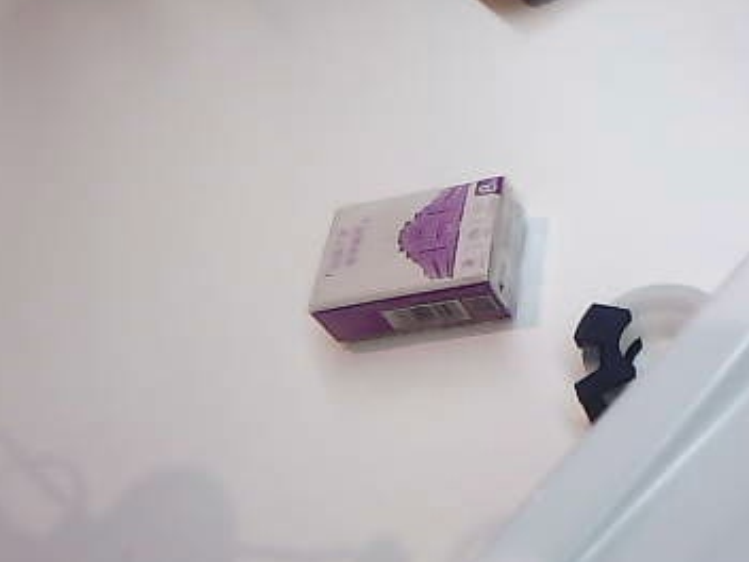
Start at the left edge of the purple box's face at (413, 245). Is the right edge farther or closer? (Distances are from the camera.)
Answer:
Closer.
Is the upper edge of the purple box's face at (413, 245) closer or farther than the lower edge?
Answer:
Farther.
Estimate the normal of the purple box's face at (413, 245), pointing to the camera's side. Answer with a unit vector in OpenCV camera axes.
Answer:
x=-0.45, y=-0.60, z=-0.66
